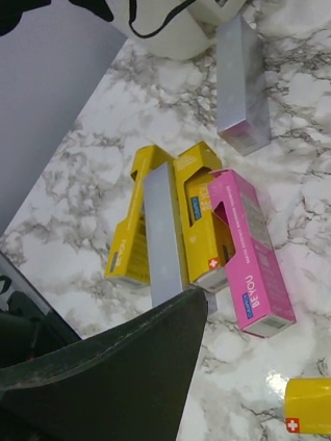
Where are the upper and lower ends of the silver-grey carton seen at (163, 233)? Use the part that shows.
(156, 161) and (171, 304)

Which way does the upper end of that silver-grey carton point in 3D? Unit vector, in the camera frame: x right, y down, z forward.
(-0.07, -0.78, 0.62)

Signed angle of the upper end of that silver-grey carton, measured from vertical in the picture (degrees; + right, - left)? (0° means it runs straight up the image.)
-6

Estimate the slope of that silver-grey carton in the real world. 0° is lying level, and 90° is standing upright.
0°

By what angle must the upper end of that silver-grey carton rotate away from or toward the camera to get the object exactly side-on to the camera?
turn it 38° toward the camera

